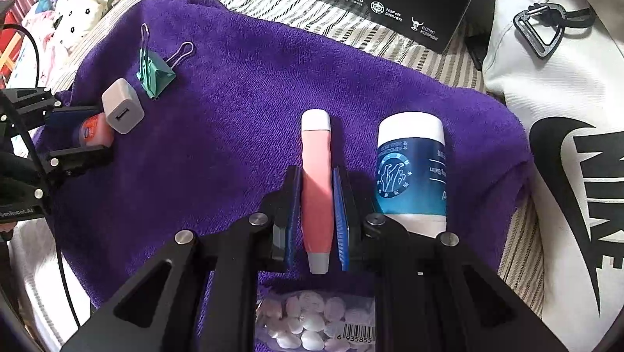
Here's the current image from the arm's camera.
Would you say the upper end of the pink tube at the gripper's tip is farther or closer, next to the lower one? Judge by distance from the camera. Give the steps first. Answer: Ends: upper column 317, row 109; lower column 318, row 274
Axis, lower to upper (right, down, forward): [0.00, -0.98, 0.22]
Result: Farther
